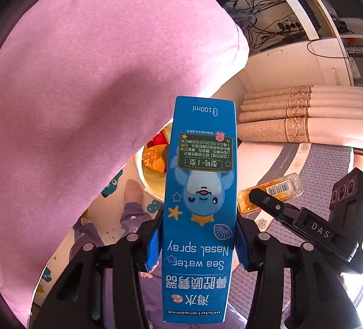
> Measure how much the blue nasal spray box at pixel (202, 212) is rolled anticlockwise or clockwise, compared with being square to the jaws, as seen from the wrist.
3 degrees clockwise
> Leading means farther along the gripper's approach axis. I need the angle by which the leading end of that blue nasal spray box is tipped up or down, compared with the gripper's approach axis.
61 degrees up
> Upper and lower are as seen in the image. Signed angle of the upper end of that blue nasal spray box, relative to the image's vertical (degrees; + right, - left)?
3
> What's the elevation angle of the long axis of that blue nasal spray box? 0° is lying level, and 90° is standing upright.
23 degrees
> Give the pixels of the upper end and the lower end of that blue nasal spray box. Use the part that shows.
(207, 96) and (194, 324)
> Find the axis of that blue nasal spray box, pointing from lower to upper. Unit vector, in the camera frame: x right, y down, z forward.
x=0.08, y=-0.96, z=0.25
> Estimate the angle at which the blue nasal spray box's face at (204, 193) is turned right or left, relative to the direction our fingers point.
6 degrees right
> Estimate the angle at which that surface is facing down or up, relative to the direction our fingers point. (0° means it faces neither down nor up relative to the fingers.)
28 degrees up
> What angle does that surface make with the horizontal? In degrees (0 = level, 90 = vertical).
40 degrees
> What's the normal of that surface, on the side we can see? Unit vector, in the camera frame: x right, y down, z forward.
x=0.00, y=-0.24, z=-0.97
